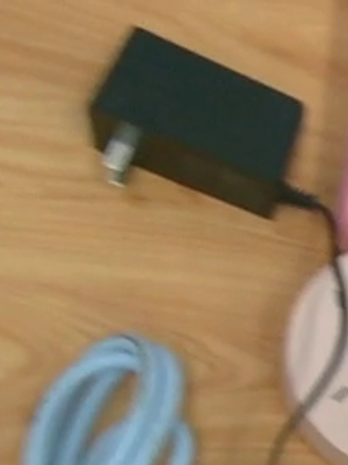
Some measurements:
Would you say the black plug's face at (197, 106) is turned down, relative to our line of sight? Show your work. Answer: Normal (right, down, forward): (0.00, -0.46, -0.89)
Result: no
